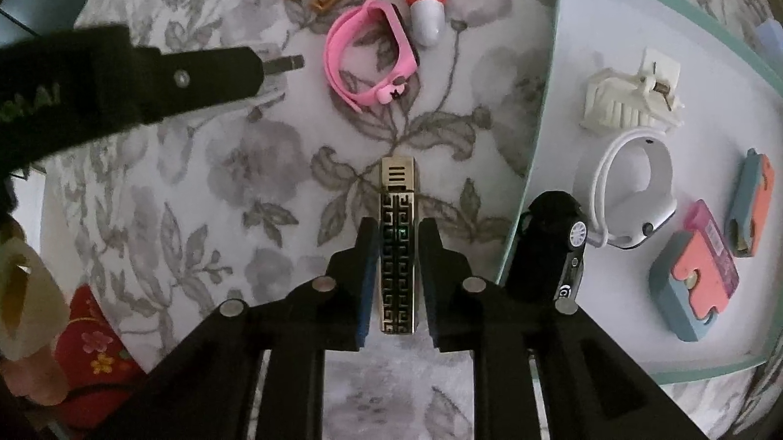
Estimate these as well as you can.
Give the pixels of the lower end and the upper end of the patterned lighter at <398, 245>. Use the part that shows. <397, 333> and <398, 156>
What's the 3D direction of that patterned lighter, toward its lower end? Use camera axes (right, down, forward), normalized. (-0.01, 1.00, 0.02)
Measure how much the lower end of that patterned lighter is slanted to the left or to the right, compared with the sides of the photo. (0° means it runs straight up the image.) 0 deg
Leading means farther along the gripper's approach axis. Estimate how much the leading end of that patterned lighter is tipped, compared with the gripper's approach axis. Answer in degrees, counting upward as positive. 63
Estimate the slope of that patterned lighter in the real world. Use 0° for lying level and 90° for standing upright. 1 deg
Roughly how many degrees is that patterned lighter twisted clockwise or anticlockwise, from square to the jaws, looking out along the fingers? 0 deg
